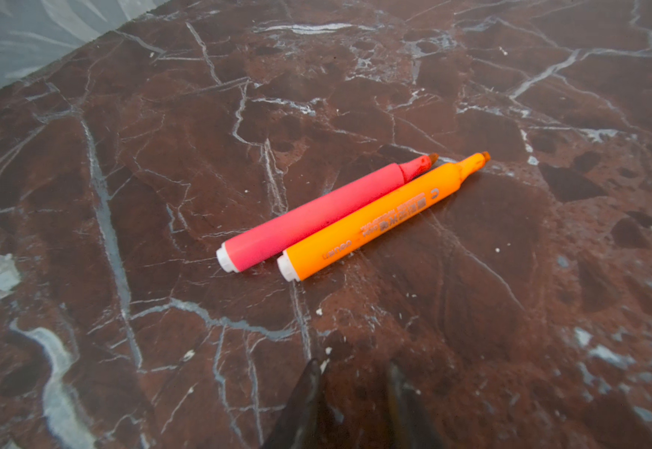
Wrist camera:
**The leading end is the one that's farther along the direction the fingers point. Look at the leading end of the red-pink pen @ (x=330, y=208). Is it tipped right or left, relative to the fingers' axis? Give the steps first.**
Ends: right (x=436, y=154); left (x=220, y=264)
Axis, left to right (right, down, forward): x=0.89, y=-0.44, z=0.10
Fingers: x=0.07, y=-0.44, z=0.89
Result: right

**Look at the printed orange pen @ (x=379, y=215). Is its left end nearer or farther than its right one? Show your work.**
Ends: left (x=280, y=271); right (x=488, y=154)
Axis, right to left (right, down, forward): x=-0.88, y=0.45, z=-0.11
Result: nearer

